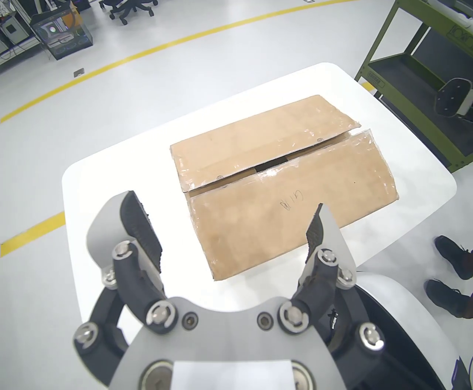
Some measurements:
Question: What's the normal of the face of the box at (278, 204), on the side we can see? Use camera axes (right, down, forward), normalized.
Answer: [0.04, -0.23, -0.97]

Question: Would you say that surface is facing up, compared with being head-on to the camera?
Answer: yep

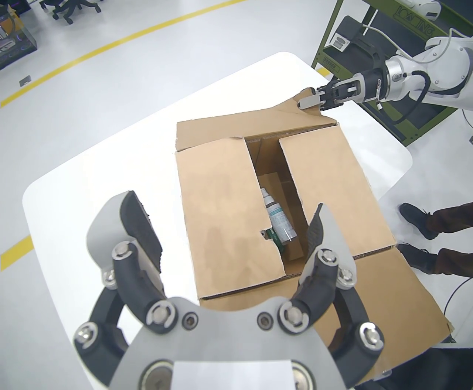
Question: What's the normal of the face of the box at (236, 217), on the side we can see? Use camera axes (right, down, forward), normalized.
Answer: [0.03, -0.40, -0.92]

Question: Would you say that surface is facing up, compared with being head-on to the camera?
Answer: yep

